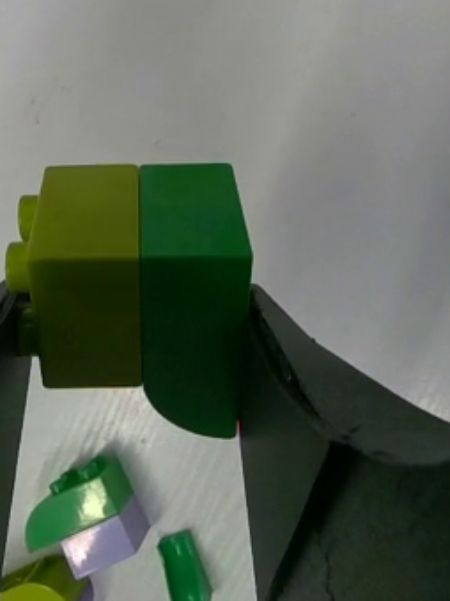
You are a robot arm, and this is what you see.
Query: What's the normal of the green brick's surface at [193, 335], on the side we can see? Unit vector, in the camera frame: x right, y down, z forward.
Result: (0.09, 0.62, -0.78)
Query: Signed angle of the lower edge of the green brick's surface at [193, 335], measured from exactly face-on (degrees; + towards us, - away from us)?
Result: -41
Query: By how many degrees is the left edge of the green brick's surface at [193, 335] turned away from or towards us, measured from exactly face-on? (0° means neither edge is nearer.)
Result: Towards by 4 deg
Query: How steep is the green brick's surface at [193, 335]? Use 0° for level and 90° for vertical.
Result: 37 deg
